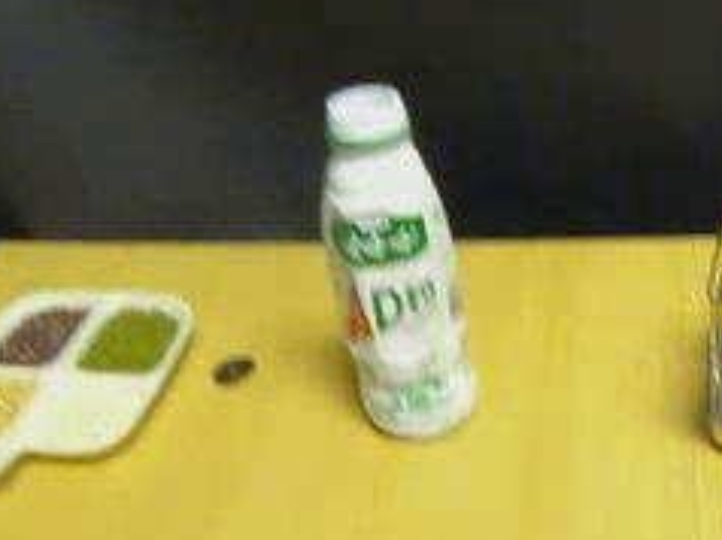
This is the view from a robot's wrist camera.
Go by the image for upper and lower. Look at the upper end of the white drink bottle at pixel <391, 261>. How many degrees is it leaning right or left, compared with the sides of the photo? 10° left
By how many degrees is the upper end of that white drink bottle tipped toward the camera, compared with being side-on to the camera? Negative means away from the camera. 22
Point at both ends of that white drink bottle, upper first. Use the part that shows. <364, 84> and <428, 437>
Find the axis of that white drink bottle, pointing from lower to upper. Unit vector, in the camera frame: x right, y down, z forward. x=-0.16, y=-0.92, z=-0.36
